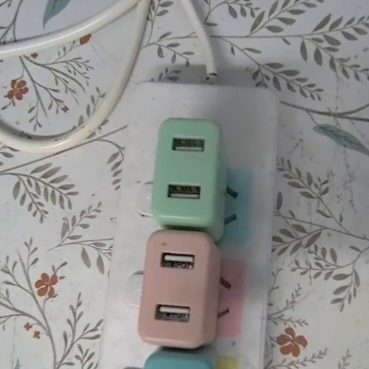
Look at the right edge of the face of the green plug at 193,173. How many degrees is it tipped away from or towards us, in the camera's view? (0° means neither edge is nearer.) towards by 7°
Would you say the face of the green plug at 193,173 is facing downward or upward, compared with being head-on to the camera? up
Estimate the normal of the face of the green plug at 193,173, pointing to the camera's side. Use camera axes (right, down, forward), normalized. x=-0.14, y=-0.29, z=-0.95
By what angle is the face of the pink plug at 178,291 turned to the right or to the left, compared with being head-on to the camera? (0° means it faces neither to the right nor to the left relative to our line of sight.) left by 9°
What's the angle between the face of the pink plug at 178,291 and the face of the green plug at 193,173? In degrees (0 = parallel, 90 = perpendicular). 1°
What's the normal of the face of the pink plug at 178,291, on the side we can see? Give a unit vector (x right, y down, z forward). x=-0.14, y=-0.28, z=-0.95
